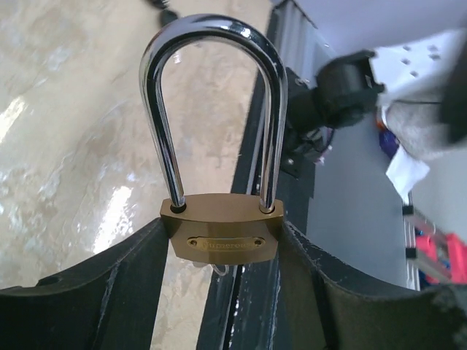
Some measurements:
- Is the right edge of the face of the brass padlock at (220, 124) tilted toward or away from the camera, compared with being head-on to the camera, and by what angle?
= 42 degrees away from the camera
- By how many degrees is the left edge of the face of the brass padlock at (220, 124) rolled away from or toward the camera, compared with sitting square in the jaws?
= 41 degrees toward the camera
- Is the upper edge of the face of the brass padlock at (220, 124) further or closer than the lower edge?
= further
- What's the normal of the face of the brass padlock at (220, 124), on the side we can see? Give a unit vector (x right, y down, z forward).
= [0.65, -0.23, -0.72]
